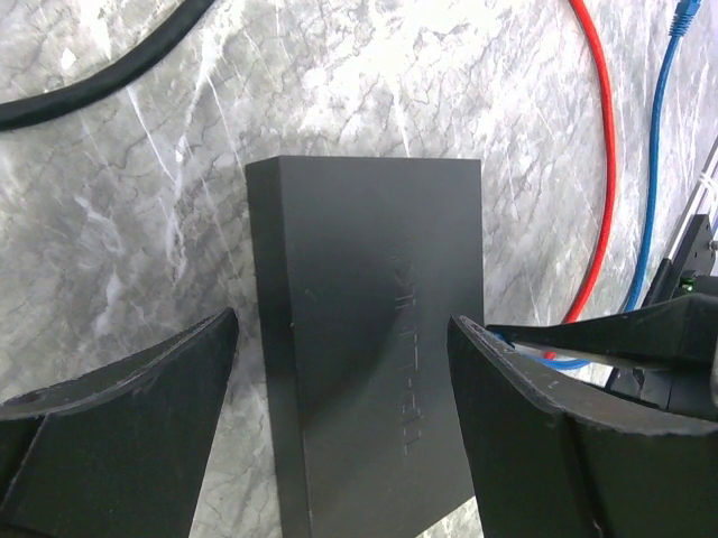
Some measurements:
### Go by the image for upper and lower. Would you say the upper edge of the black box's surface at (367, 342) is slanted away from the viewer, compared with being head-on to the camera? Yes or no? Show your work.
Normal (right, down, forward): [0.60, 0.07, -0.79]
Result: No

